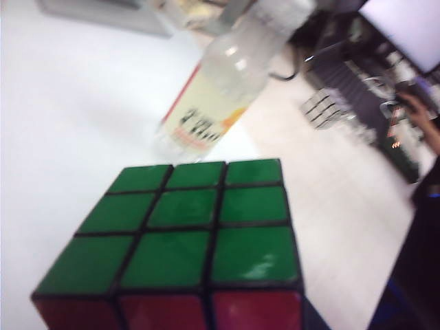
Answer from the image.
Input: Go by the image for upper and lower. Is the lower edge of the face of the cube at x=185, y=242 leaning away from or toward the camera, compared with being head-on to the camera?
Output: toward
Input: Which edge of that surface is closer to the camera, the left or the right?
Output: right
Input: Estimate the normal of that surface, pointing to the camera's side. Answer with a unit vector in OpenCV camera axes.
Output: [-0.14, -0.89, -0.44]
